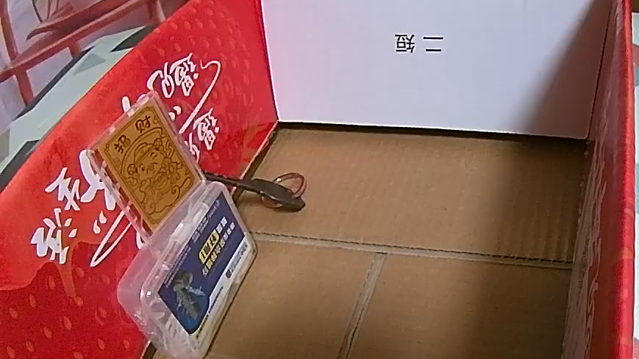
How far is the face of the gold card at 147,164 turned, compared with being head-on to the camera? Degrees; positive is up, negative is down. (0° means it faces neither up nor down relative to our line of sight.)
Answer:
-1
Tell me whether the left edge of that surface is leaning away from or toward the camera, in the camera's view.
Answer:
Toward.
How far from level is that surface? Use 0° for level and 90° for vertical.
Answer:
80 deg.
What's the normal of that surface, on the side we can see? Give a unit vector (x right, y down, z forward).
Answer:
[0.76, 0.06, -0.65]
